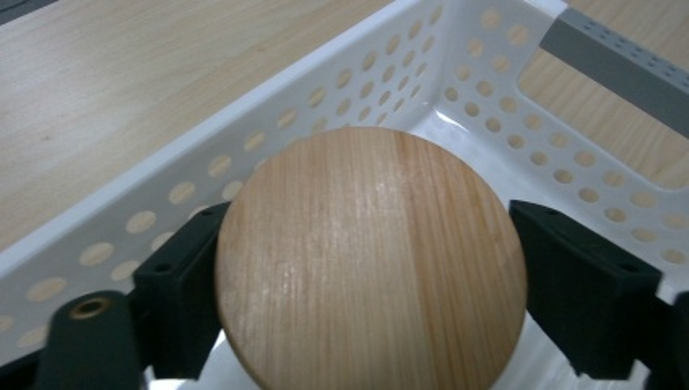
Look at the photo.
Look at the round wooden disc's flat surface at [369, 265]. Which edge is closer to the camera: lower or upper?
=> lower
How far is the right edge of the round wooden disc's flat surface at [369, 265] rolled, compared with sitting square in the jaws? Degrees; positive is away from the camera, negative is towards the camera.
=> 1
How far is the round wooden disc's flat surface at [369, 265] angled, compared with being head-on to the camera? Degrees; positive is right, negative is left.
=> 5
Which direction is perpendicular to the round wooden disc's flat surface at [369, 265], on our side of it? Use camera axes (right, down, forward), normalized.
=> (0.02, -0.49, -0.87)
